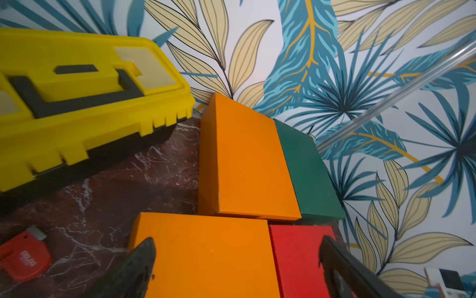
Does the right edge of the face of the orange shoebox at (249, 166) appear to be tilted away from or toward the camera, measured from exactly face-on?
Away from the camera
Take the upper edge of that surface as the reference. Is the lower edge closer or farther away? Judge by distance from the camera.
Closer
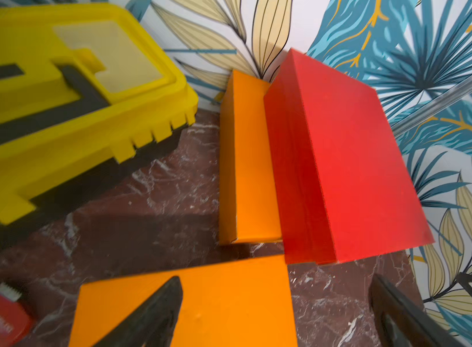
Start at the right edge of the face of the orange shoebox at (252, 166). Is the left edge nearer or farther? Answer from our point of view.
Nearer
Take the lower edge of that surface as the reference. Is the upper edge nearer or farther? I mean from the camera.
Farther
